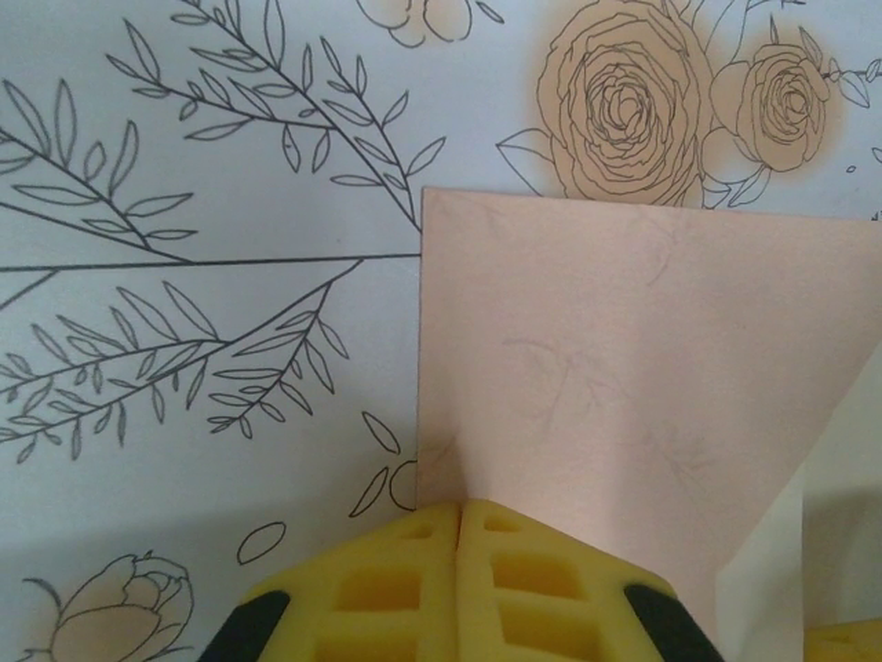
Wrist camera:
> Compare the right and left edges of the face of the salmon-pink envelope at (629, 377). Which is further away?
the right edge
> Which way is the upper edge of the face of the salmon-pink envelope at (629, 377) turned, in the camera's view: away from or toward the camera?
toward
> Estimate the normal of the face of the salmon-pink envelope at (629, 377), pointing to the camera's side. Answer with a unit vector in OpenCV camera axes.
x=0.34, y=0.10, z=-0.94
